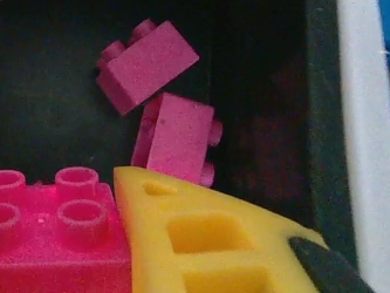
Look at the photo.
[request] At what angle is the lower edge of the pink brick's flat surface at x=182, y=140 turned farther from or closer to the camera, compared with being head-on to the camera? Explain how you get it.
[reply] Normal (right, down, forward): (0.31, -0.06, -0.95)
Result: 4° closer to the camera
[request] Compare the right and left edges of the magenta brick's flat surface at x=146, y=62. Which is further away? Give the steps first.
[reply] Normal (right, down, forward): (0.28, -0.06, -0.96)
Result: the right edge
